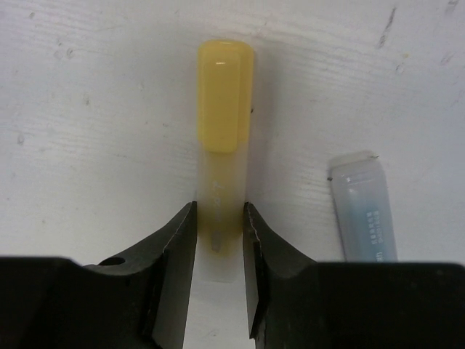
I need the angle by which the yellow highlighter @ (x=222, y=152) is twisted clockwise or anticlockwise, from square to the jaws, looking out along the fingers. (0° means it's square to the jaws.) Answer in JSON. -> {"direction": "clockwise", "degrees": 4}
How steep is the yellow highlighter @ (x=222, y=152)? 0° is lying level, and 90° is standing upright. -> 3 deg
